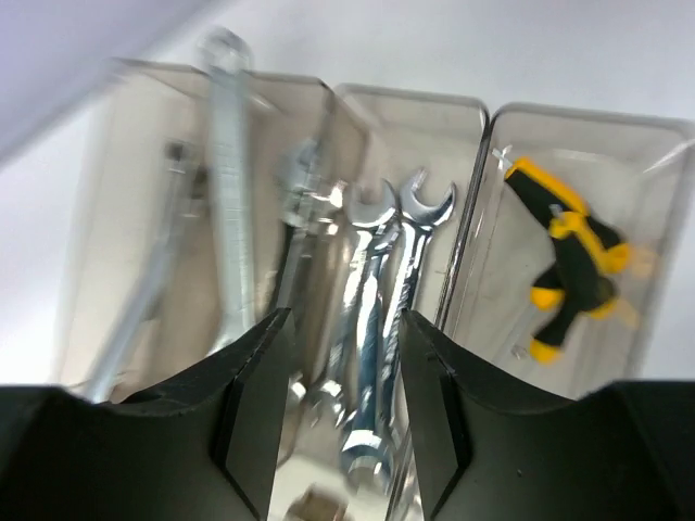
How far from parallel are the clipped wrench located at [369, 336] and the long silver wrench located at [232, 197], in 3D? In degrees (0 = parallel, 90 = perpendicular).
20 degrees.
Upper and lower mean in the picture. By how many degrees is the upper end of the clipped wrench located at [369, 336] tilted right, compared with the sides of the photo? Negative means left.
3
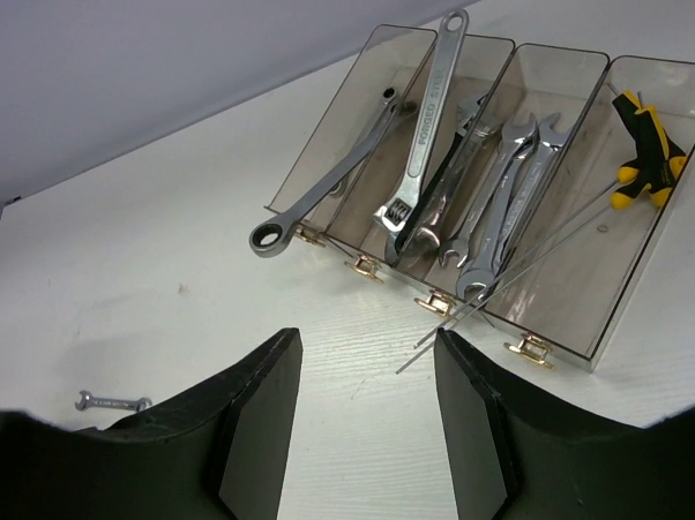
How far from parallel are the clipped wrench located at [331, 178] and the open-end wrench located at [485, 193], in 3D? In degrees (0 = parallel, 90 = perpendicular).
22 degrees.
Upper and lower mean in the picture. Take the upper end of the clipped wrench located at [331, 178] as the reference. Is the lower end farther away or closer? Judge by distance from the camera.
Closer.
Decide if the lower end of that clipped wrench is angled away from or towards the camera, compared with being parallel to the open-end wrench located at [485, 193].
Towards.
